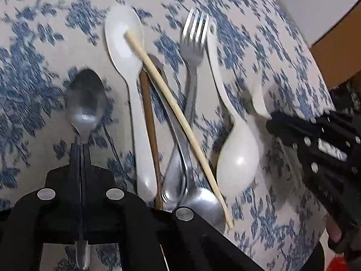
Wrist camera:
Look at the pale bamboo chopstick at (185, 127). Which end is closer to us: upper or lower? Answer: the upper end
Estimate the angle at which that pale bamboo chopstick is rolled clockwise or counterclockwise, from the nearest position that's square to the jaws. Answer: counterclockwise by 32°
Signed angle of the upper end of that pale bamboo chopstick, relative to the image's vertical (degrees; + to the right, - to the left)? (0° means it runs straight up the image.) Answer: -28
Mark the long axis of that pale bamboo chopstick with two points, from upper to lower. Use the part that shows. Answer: (126, 30) and (231, 228)
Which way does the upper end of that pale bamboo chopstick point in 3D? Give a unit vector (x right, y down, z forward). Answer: [-0.48, -0.86, -0.16]
